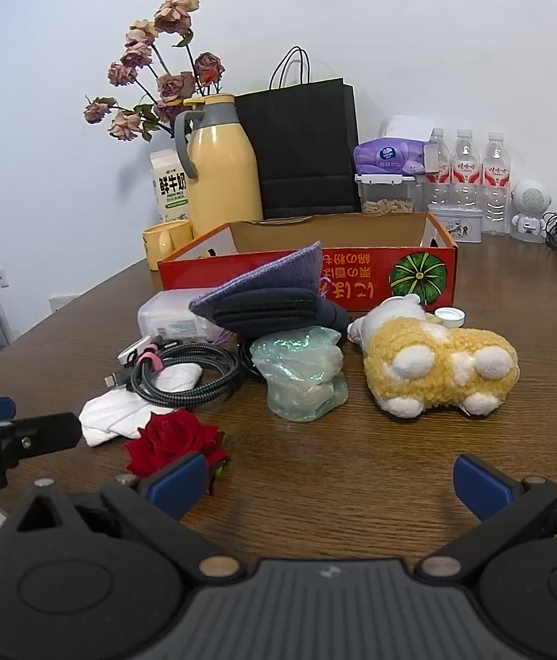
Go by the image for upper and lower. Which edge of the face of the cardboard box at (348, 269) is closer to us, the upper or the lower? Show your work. Normal (right, down, forward): (-0.22, 0.47, -0.85)
Result: the upper edge
